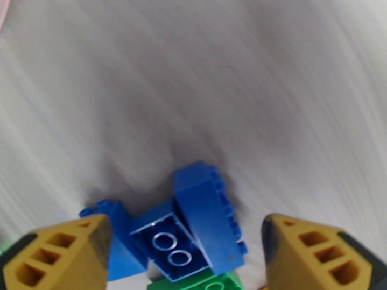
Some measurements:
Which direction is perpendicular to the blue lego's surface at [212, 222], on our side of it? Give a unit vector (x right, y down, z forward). [0.12, 0.18, -0.98]
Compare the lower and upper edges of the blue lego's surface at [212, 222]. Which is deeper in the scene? Lower.
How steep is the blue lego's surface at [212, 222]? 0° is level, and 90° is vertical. 2 degrees.
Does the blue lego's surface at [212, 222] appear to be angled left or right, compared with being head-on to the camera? Right.
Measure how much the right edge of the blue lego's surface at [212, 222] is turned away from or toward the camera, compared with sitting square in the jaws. 4 degrees away.
